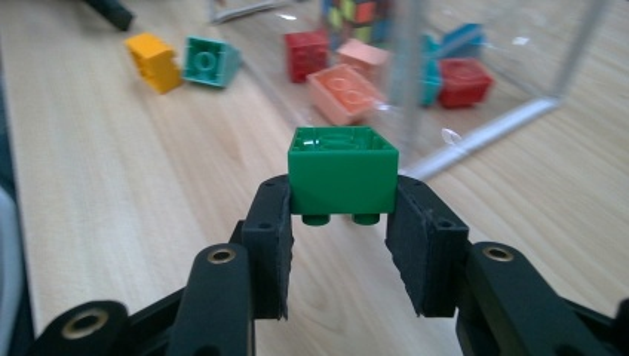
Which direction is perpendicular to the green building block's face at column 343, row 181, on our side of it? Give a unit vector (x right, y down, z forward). [0.00, 0.26, -0.96]
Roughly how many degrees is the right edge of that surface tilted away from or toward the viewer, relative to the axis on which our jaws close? 0°.
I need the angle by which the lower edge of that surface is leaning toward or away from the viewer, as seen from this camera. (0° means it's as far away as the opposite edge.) Away by 16°.
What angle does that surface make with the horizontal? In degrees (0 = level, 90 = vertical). 52°.
